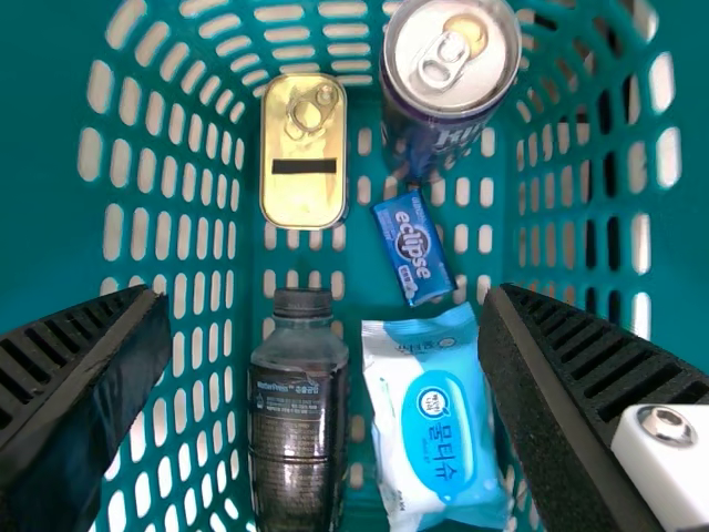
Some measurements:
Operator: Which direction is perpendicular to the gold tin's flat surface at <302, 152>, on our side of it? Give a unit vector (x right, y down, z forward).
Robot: (-0.05, 0.04, -1.00)
